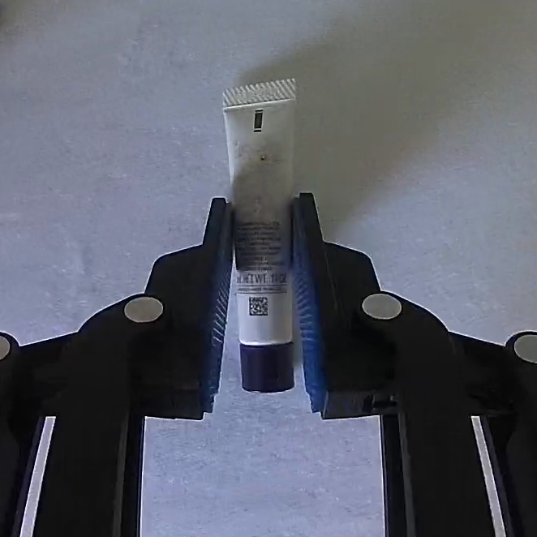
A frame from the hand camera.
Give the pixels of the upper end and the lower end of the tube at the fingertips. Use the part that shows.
(x=256, y=80) and (x=268, y=392)
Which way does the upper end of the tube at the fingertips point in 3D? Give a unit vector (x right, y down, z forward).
(-0.04, -1.00, -0.07)
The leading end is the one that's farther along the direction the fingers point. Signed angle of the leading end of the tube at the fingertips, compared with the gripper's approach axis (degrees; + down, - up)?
-59
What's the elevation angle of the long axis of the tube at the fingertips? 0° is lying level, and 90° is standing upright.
4 degrees
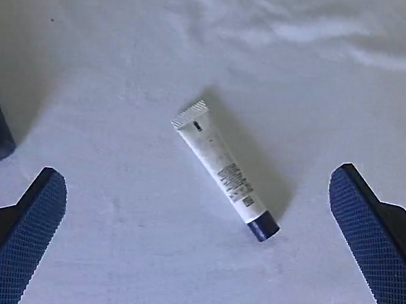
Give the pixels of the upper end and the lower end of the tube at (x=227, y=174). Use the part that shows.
(x=184, y=110) and (x=270, y=236)
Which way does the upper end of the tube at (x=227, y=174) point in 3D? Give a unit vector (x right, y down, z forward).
(-0.53, -0.81, 0.24)
